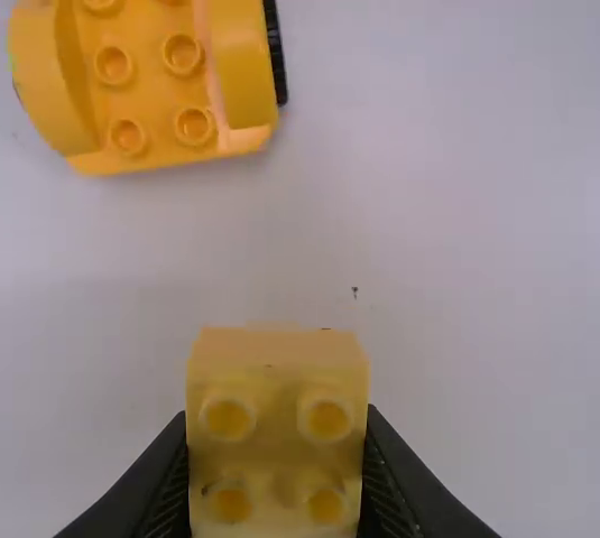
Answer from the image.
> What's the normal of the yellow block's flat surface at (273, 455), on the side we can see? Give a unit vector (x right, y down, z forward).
[0.06, 0.07, -1.00]
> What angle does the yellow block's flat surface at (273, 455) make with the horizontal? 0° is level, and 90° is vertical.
8 degrees.
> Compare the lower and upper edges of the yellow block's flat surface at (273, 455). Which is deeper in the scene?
The lower edge.
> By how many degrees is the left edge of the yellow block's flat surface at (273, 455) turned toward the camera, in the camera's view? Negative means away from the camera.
0
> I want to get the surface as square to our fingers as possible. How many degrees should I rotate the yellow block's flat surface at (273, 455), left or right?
0 degrees.
